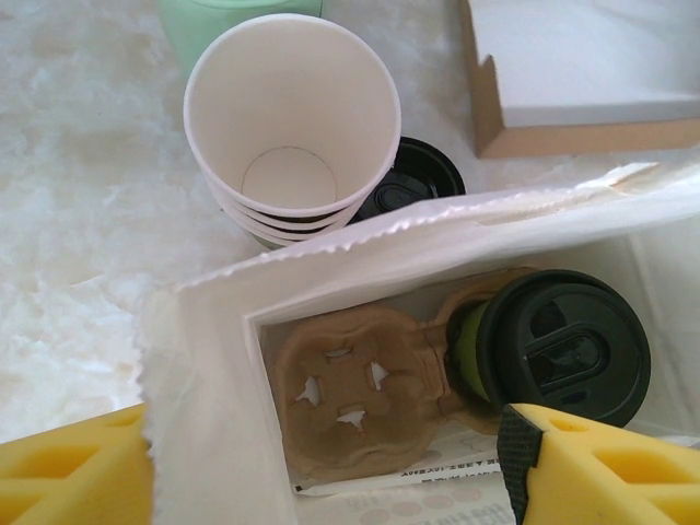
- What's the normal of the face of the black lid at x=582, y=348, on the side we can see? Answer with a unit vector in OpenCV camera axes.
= (-0.03, -0.18, -0.98)
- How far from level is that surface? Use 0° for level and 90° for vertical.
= 11 degrees.
